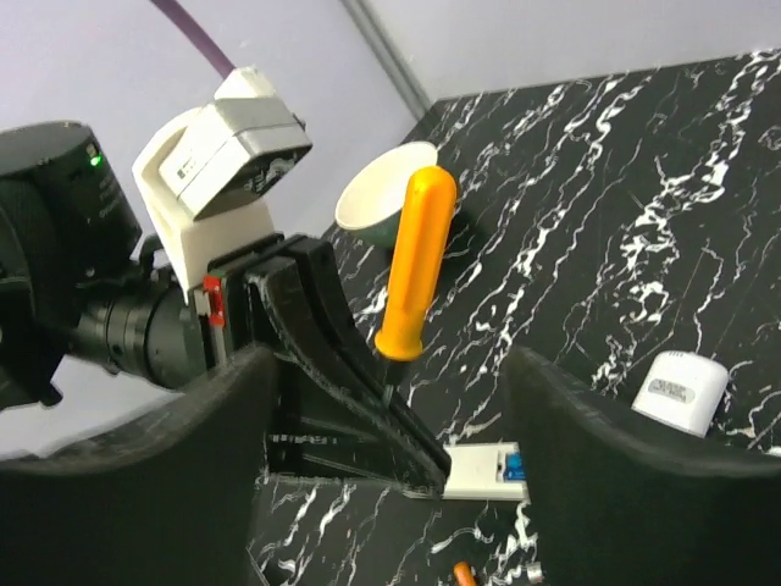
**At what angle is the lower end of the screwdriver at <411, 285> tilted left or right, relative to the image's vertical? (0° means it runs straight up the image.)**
12 degrees left

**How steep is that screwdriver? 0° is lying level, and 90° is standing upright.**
47 degrees

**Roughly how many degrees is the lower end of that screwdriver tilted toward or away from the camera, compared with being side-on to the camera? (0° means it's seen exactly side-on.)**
31 degrees away

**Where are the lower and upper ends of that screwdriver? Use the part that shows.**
<387, 403> and <436, 166>

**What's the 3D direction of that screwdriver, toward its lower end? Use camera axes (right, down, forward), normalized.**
(-0.15, 0.85, 0.51)

